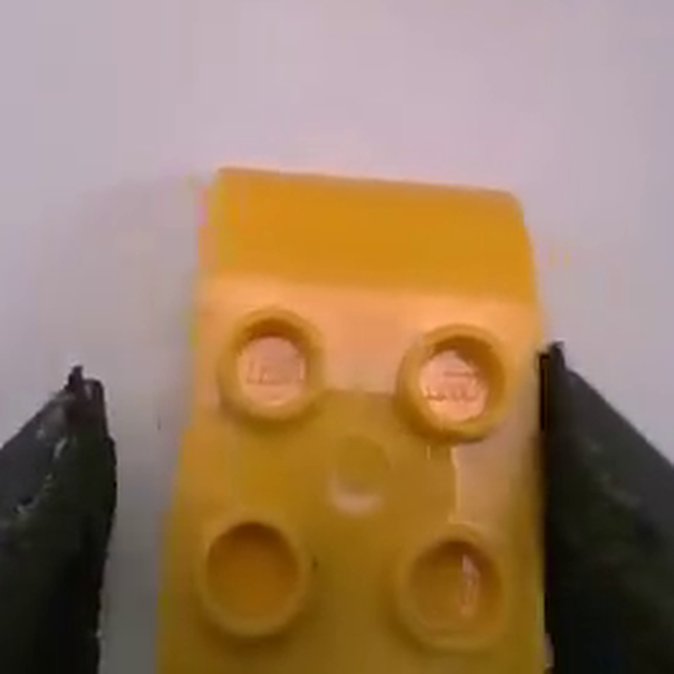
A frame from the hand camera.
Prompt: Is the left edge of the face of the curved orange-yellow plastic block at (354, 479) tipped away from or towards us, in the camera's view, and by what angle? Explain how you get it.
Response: Normal (right, down, forward): x=0.02, y=-0.02, z=-1.00
Result: Towards by 2 degrees

